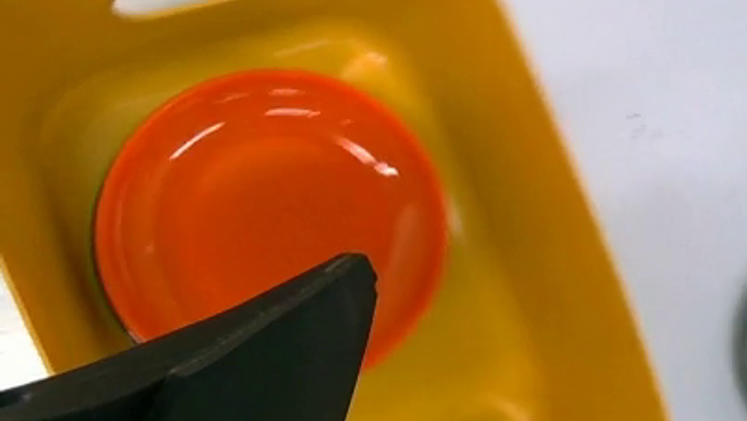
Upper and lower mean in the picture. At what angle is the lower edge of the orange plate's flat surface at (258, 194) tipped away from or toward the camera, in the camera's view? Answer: toward the camera by 3°
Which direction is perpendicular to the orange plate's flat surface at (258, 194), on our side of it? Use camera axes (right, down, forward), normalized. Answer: [0.17, -0.03, -0.99]
